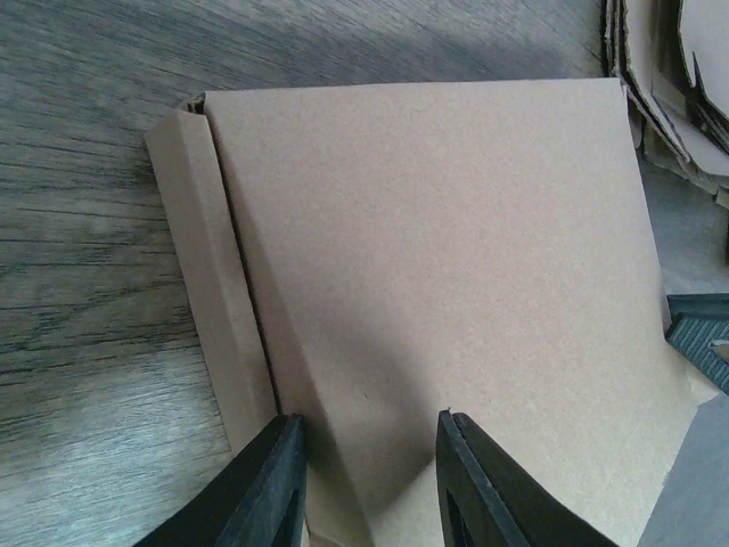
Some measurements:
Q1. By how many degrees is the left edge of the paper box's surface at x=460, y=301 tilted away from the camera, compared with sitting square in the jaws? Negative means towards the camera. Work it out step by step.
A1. Normal (right, down, forward): (0.59, -0.18, -0.79)
Line between the fingertips: (1.00, -0.01, -0.02)
Result: -37

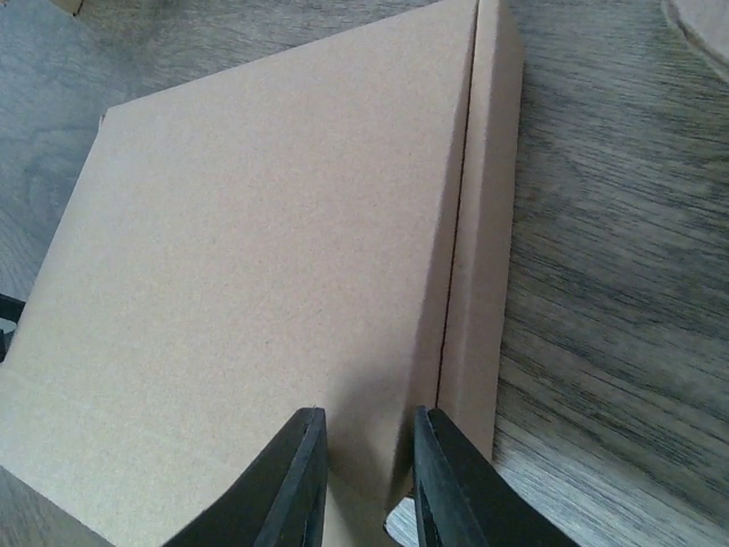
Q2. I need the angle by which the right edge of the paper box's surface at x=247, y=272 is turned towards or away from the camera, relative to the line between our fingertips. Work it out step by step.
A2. Normal (right, down, forward): (-0.50, -0.32, -0.80)
Line between the fingertips: (1.00, 0.00, -0.01)
Result: 30 degrees towards

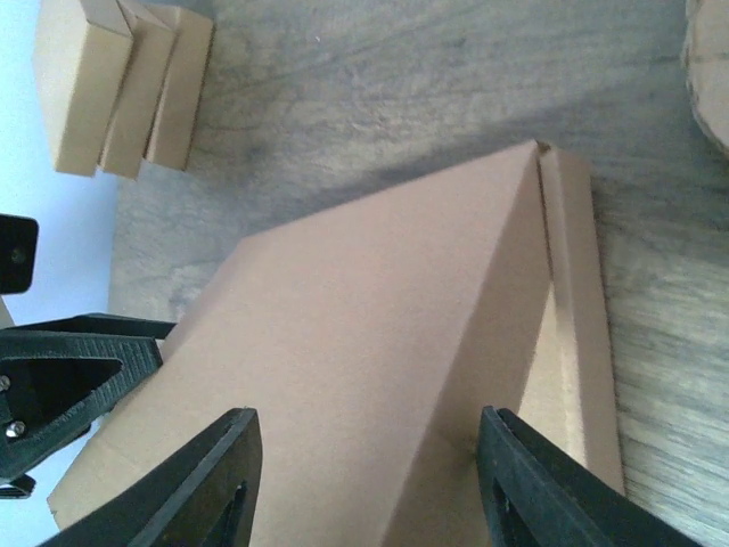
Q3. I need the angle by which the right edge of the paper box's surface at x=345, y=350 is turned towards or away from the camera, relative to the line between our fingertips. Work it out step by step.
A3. Normal (right, down, forward): (-0.59, -0.65, -0.47)
Line between the fingertips: (1.00, 0.00, -0.01)
Result: 36 degrees towards

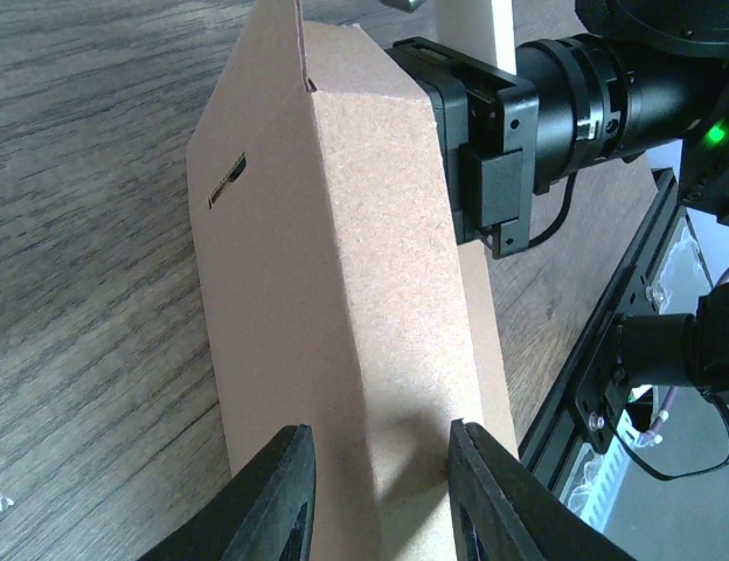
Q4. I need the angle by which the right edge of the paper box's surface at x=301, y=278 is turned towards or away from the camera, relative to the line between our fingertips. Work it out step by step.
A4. Normal (right, down, forward): (-0.85, 0.12, -0.51)
Line between the fingertips: (1.00, -0.01, -0.04)
Result: 56 degrees towards

